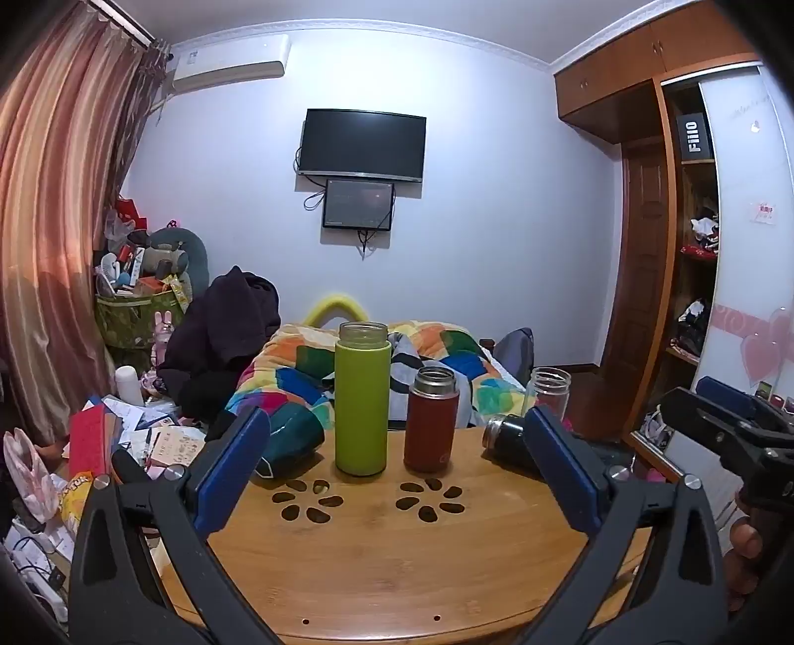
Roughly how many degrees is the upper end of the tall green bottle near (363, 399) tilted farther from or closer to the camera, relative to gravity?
farther by 1°

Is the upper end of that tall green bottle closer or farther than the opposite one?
closer

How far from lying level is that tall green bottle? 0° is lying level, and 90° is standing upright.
89°

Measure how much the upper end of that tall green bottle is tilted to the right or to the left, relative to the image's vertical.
right by 1°

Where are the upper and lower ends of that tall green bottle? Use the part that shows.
(365, 322) and (362, 476)

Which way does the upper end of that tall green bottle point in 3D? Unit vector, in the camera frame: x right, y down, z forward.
[0.06, -0.98, -0.17]

